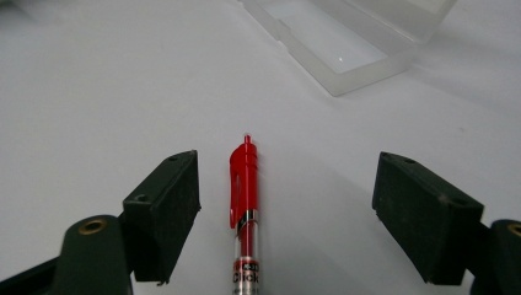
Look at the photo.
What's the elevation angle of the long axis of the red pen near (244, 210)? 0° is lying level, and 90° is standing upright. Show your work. Ends: upper (242, 135); lower (247, 294)
Axis, lower to upper (right, down, forward): [-0.07, -0.79, 0.61]
Up: [-0.09, -0.63, -0.78]
Result: 1 degree
